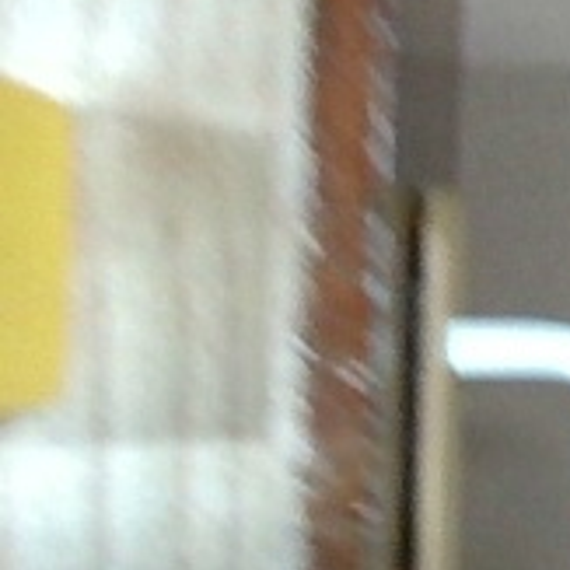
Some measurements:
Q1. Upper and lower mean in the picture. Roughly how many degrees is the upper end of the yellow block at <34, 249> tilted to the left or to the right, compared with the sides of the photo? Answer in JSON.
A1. {"direction": "right", "degrees": 2}

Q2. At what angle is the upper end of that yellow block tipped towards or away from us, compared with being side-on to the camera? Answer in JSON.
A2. {"direction": "away", "degrees": 1}

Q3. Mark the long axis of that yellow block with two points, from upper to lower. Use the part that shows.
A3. <38, 84> and <29, 413>

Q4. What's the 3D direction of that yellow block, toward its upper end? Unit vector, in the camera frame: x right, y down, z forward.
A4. (0.02, -1.00, 0.00)

